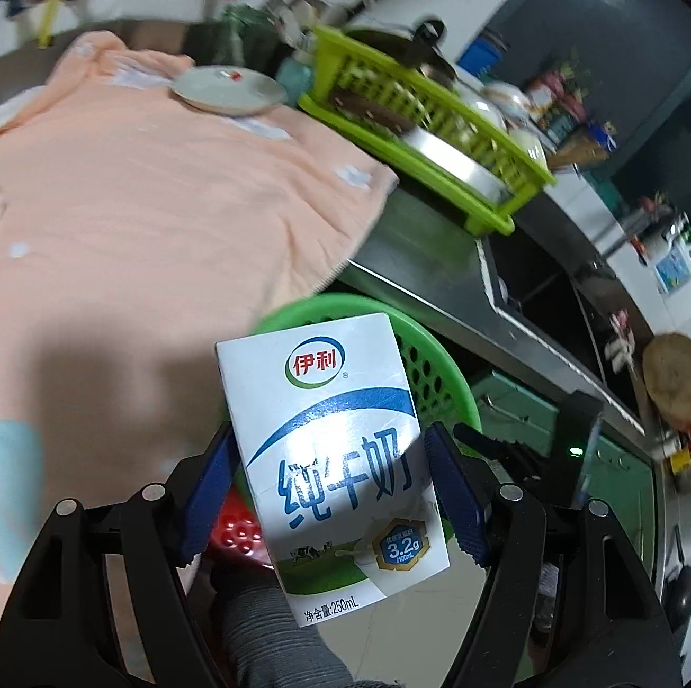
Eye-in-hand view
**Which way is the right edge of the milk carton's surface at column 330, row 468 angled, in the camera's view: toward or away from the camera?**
away from the camera

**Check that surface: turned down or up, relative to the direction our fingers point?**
up

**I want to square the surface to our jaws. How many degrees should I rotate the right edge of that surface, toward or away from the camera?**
turn it 12° toward the camera

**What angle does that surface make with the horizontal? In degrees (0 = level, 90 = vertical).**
19°

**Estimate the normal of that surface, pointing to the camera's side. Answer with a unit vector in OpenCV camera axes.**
[0.26, -0.27, -0.93]

